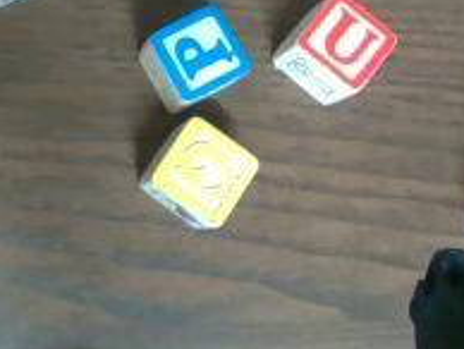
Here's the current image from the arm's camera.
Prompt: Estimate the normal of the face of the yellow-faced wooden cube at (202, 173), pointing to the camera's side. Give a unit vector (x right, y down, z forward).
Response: [0.26, -0.06, -0.96]

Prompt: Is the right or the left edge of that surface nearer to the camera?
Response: Left.

